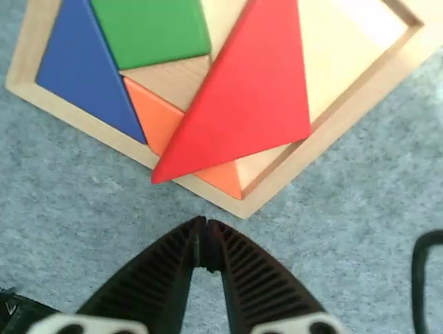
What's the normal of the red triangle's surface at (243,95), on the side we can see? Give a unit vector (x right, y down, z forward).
(0.03, 0.57, -0.82)
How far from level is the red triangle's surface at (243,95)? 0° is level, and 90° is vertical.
7°
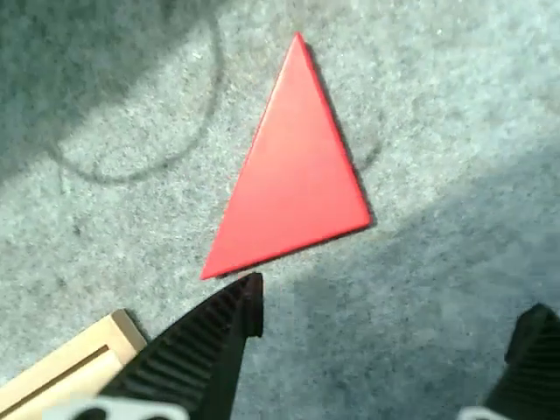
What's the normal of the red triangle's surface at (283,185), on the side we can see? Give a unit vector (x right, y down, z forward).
(-0.21, 0.15, -0.97)
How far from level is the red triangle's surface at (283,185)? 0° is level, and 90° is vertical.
1°
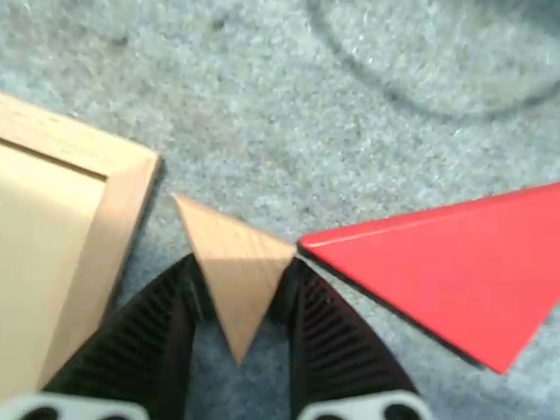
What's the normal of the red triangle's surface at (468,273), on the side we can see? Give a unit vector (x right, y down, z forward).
(0.10, 0.18, -0.98)
